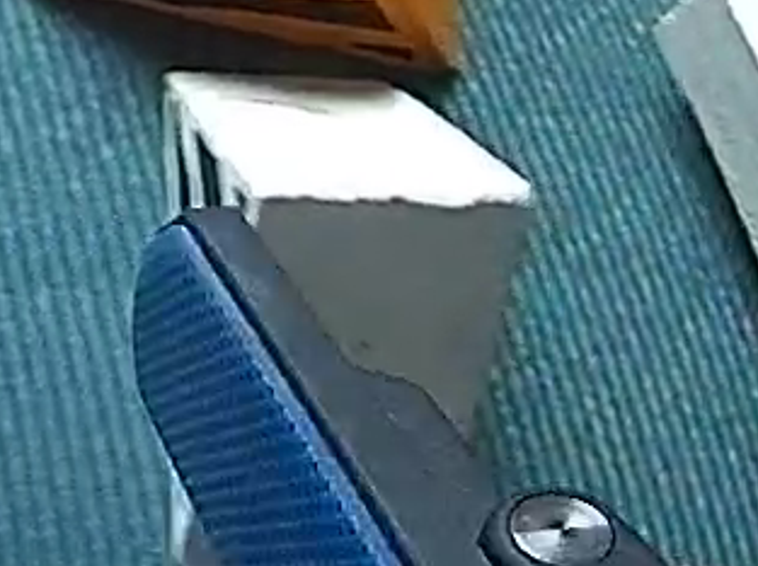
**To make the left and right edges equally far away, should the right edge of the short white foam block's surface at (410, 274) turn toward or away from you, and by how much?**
turn it toward me by 22°

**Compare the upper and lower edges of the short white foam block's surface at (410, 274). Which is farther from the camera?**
the lower edge

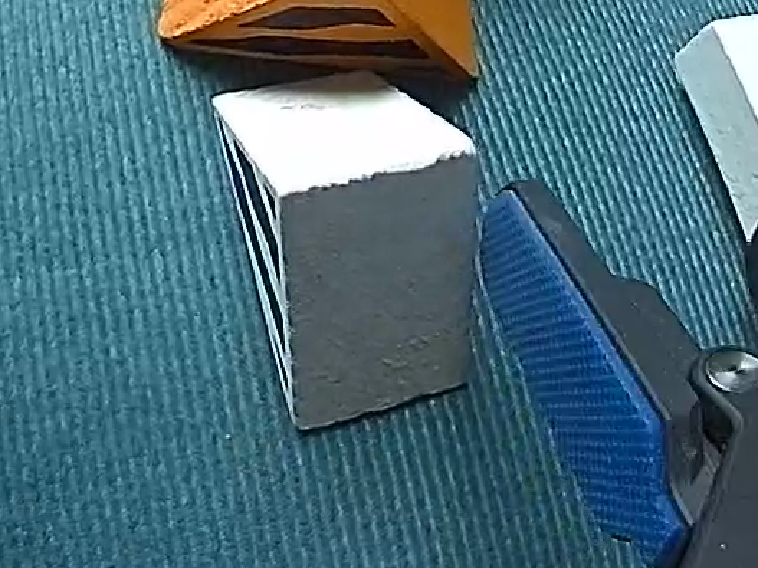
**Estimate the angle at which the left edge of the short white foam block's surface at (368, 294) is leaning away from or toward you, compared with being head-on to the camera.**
toward me by 25°

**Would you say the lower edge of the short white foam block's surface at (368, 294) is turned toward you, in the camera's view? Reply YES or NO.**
NO

